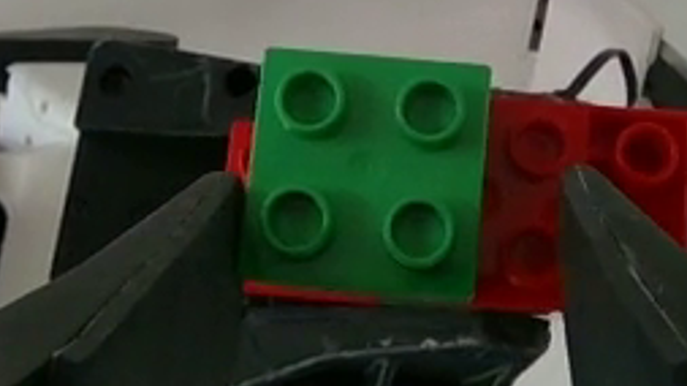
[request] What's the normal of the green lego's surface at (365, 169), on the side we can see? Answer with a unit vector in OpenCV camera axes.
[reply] x=-0.09, y=-0.03, z=-1.00
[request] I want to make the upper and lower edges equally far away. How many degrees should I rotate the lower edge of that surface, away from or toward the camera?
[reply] Turn it 3 degrees away from the camera
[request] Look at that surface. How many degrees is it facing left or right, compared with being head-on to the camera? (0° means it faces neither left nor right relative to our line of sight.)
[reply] 4 degrees left
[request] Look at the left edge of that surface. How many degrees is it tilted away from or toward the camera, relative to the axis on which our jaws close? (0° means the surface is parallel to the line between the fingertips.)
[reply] 0 degrees
